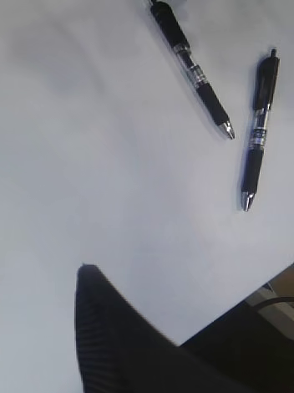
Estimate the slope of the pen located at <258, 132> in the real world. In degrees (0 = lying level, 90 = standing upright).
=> 0 degrees.
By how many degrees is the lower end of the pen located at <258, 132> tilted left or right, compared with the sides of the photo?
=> 9 degrees left.
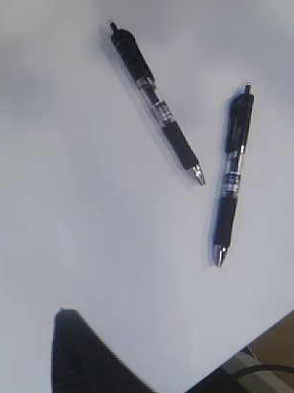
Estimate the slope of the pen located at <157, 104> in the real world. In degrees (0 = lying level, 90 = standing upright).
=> 0 degrees.
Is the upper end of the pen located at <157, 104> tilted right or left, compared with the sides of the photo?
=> Left.
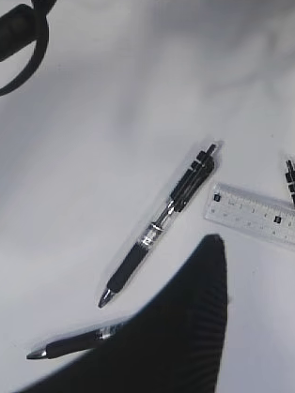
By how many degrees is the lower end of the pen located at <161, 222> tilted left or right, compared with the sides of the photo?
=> 37 degrees left.
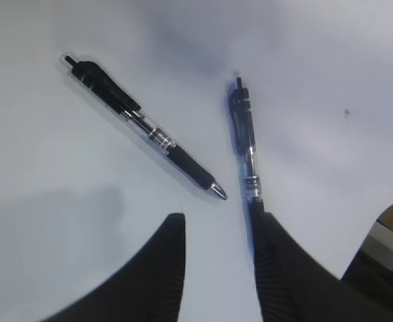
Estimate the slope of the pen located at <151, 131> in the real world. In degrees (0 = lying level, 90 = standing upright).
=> 1 degree.
